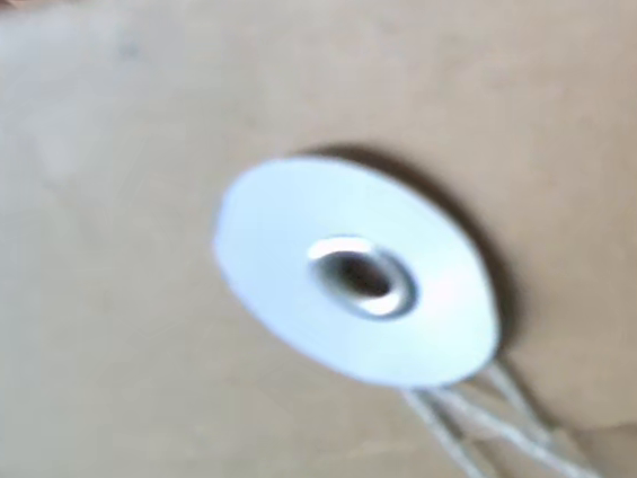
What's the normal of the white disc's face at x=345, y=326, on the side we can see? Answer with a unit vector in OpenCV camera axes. (-0.54, 0.60, -0.60)
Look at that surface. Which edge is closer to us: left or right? the right edge
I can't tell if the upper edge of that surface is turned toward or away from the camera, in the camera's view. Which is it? toward the camera
